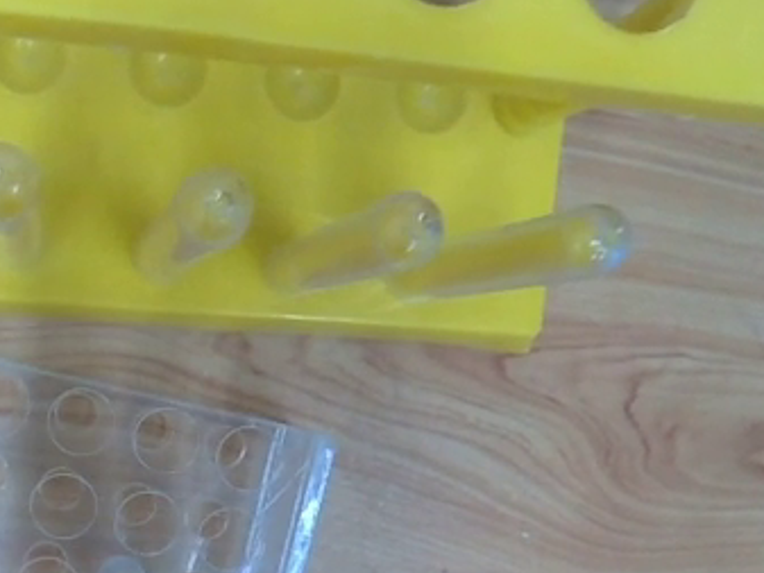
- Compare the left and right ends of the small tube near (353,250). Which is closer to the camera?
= the right end
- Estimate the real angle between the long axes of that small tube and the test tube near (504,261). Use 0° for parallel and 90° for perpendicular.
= 1 degree
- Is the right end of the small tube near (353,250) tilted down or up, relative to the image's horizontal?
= up
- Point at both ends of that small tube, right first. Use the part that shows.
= (442,220) and (269,278)
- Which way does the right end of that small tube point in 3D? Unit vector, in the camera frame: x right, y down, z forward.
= [0.42, -0.08, -0.91]
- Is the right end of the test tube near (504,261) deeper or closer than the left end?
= closer
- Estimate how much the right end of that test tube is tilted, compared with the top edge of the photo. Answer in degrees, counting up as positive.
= 12
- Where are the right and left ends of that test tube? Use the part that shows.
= (629,234) and (390,286)
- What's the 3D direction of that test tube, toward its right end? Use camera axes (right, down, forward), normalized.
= [0.44, -0.09, -0.89]
